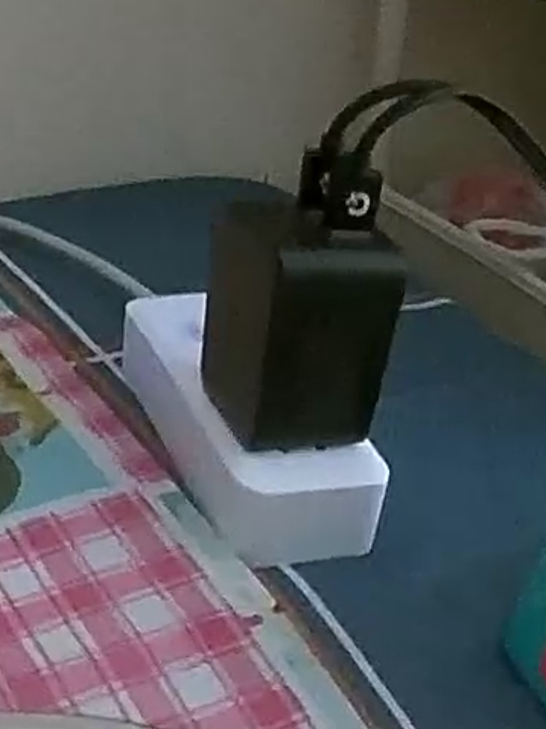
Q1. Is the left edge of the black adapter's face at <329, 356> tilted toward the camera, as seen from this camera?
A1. yep

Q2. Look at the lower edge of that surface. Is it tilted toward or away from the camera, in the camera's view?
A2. away from the camera

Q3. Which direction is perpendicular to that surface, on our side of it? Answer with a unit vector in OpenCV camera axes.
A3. [0.31, 0.53, -0.79]

